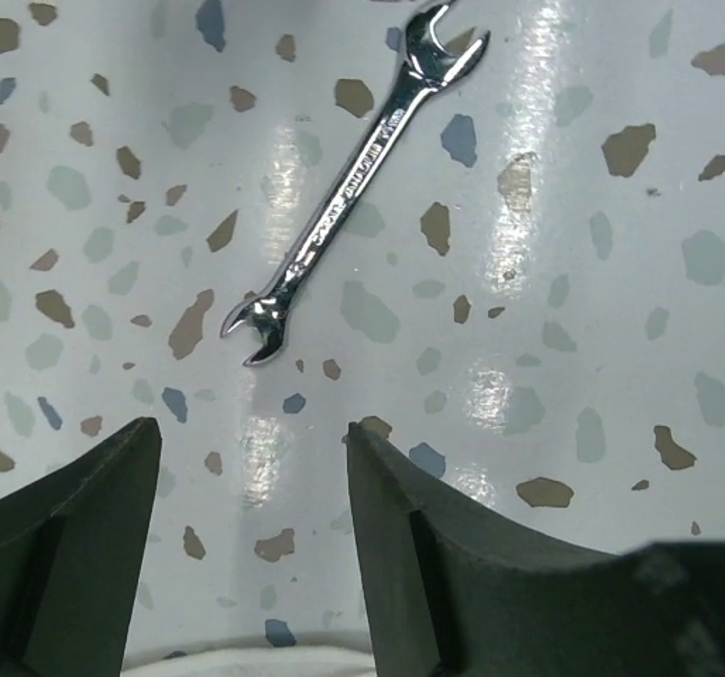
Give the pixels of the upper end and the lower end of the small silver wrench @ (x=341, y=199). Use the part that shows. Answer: (x=465, y=6) and (x=237, y=360)
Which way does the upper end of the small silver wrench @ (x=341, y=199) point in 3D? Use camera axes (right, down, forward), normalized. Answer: [0.56, -0.82, -0.10]
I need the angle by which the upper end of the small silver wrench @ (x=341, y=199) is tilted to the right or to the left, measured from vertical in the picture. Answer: 33 deg to the right
